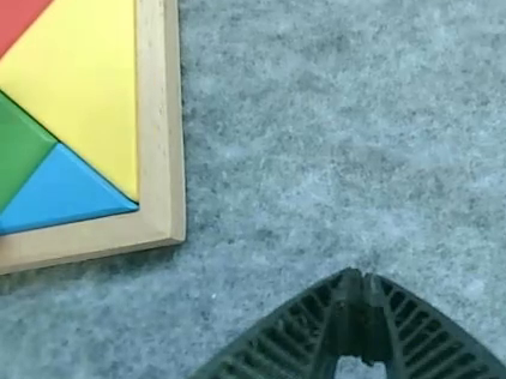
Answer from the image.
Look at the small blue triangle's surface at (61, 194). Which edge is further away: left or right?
The left edge.
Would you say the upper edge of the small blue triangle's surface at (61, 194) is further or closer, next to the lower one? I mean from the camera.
Further.
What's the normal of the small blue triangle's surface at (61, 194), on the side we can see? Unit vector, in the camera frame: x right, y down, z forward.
[-0.38, -0.20, -0.90]
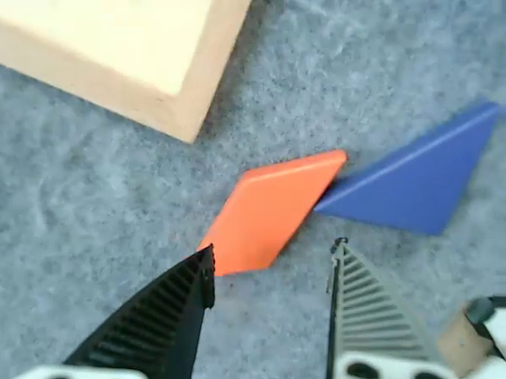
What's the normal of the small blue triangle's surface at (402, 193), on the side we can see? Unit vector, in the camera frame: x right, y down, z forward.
[0.02, 0.39, -0.92]
